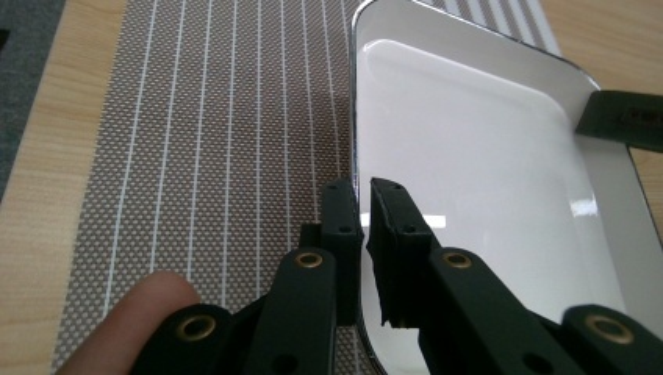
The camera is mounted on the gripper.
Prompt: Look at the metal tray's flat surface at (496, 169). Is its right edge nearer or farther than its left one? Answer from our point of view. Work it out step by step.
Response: Normal (right, down, forward): (0.31, -0.26, -0.91)
Result: Farther

